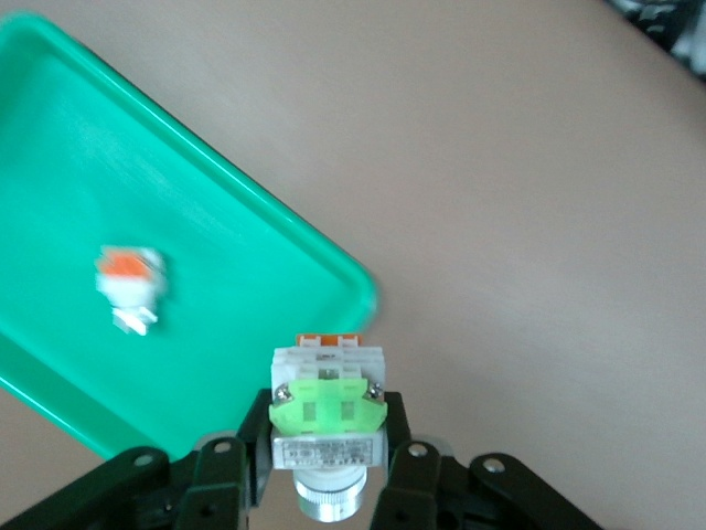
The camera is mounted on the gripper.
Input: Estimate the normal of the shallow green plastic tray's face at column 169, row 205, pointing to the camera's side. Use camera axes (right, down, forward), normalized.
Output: x=-0.01, y=0.13, z=-0.99
